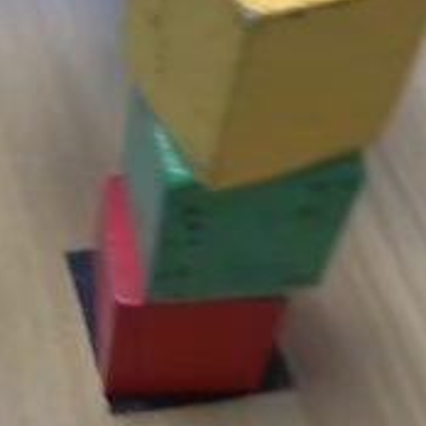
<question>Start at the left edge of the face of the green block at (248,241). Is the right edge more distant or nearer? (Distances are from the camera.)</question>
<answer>More distant.</answer>
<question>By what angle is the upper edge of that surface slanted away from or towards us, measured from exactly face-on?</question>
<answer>50 degrees towards us.</answer>
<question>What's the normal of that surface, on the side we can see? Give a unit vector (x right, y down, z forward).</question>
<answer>[0.18, 0.74, -0.65]</answer>
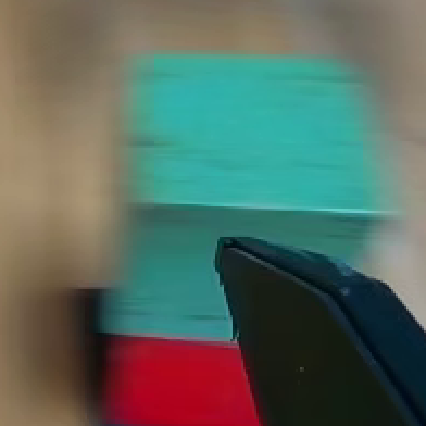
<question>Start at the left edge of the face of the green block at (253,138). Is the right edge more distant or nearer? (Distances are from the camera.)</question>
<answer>More distant.</answer>
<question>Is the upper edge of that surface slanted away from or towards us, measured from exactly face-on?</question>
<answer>Away from us.</answer>
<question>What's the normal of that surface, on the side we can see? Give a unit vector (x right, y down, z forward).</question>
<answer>[0.17, -0.66, -0.73]</answer>
